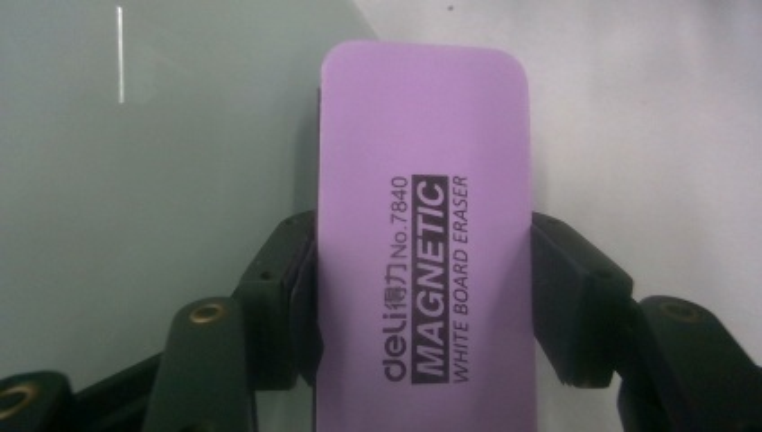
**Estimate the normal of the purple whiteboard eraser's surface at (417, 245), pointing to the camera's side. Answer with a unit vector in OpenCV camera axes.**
(0.07, -0.09, -0.99)

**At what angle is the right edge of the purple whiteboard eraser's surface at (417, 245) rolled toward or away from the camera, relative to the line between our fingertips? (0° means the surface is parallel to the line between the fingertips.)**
Away from the camera by 4 degrees.

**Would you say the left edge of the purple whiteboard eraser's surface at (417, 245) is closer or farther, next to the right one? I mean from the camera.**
Closer.

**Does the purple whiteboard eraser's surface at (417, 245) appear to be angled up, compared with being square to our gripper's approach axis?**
Yes.

